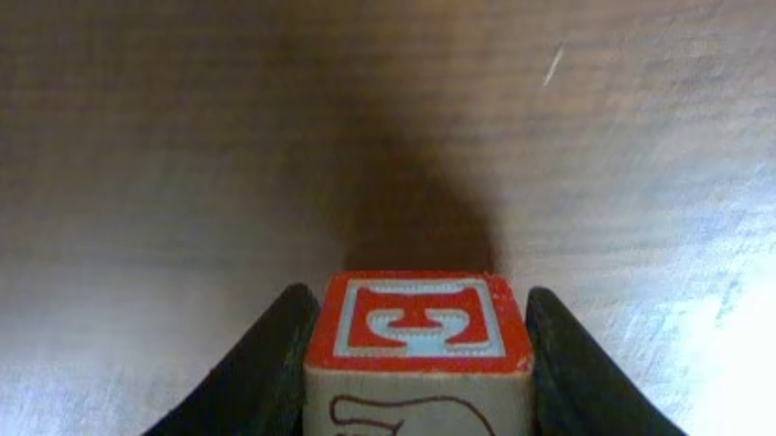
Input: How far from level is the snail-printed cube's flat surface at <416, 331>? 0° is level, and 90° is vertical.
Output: 88°
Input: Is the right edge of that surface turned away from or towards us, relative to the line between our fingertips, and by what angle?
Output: 0°
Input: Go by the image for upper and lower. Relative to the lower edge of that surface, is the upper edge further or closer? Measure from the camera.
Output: further
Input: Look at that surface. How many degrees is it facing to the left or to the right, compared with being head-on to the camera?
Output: 1° right
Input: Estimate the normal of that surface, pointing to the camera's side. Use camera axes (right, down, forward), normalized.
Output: [-0.01, -0.94, -0.35]
